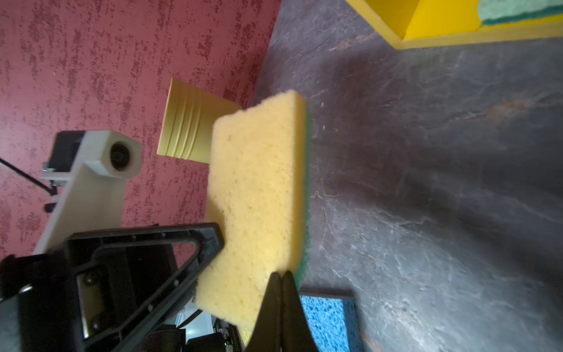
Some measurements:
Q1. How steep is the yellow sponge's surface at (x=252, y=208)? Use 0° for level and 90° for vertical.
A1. 20°

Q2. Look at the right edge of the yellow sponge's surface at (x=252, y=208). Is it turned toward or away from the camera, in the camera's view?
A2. toward

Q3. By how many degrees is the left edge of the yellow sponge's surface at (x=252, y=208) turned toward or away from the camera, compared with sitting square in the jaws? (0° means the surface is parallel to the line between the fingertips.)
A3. 37° away

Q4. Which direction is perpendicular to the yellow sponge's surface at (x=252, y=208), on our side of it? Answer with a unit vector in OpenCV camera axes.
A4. x=-0.58, y=-0.18, z=-0.80

